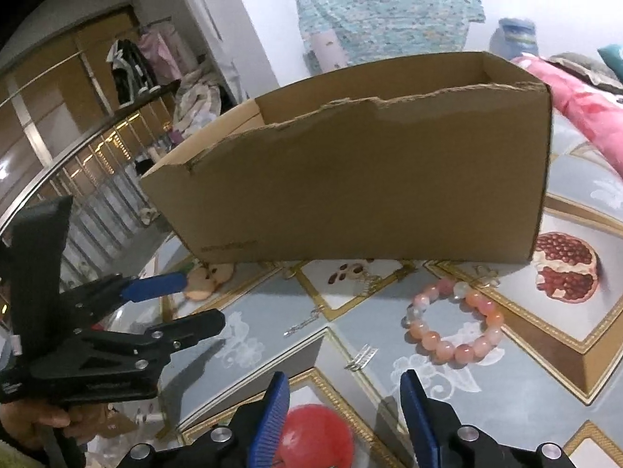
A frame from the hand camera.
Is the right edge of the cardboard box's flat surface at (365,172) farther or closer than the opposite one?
closer
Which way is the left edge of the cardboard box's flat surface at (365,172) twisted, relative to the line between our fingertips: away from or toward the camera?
away
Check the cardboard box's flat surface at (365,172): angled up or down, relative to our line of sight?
down
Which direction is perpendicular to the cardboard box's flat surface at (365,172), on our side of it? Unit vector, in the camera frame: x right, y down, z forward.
x=-0.33, y=0.68, z=-0.66
